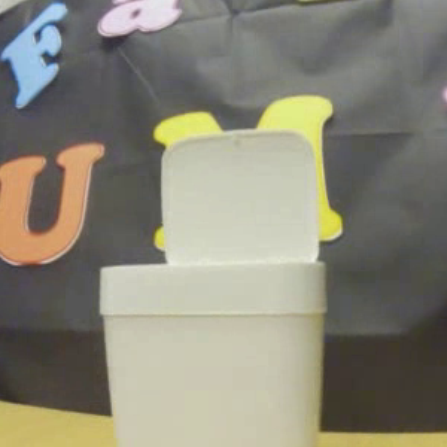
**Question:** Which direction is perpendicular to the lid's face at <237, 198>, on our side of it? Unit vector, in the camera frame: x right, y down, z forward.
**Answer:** [-0.27, -0.10, -0.96]

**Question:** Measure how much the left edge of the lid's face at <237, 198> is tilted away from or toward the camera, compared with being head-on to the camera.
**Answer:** away from the camera by 14°

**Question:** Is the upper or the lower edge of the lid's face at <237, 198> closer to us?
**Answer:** the lower edge

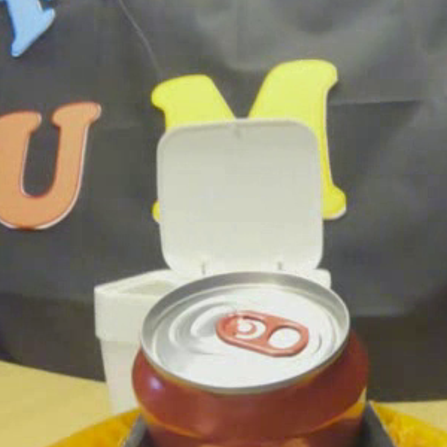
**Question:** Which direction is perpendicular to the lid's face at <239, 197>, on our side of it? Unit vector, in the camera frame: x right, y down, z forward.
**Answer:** [-0.27, 0.08, -0.96]

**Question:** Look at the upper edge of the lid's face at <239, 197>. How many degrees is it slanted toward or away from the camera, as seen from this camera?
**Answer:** toward the camera by 1°

